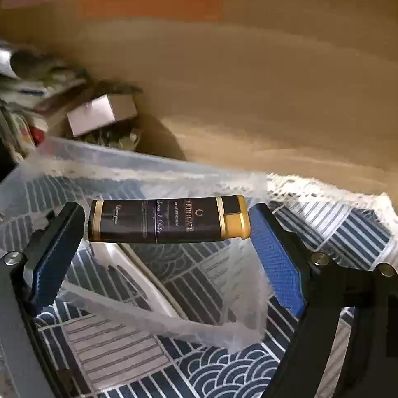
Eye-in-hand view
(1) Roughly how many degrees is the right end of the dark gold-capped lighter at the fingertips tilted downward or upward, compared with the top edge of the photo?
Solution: upward by 1 degree
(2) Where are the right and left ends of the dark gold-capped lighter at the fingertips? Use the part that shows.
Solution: <250, 218> and <86, 220>
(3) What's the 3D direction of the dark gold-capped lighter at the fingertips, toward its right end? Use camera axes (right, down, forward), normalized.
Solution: (1.00, -0.04, 0.05)
